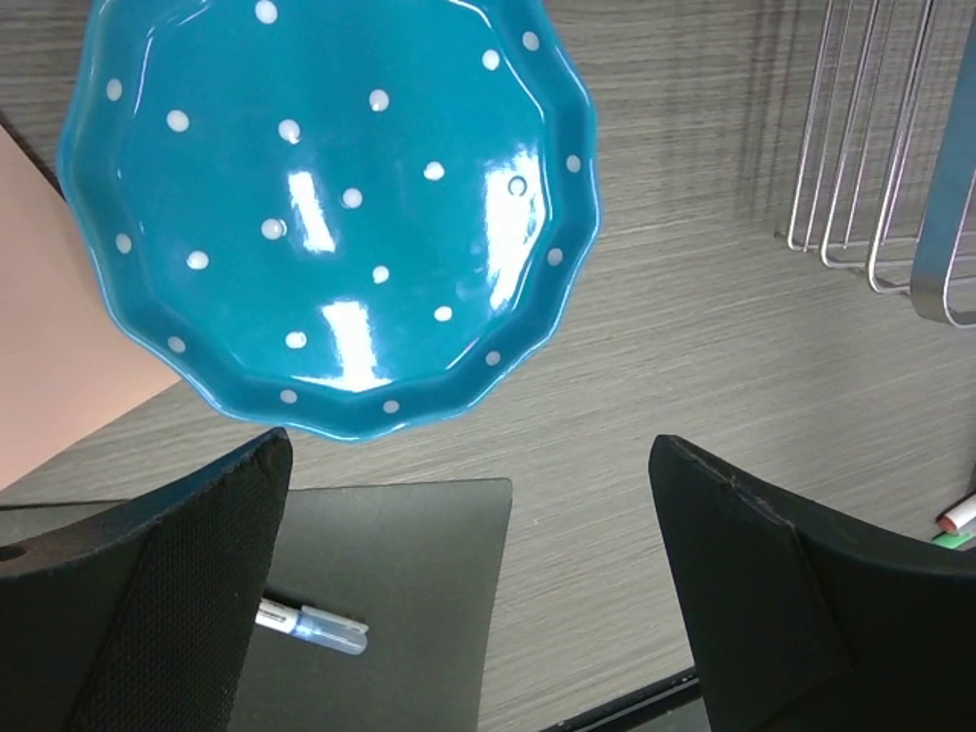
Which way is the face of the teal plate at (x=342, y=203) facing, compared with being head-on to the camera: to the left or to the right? right
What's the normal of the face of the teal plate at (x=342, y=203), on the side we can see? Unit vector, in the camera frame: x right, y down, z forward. (0.36, 0.32, -0.87)
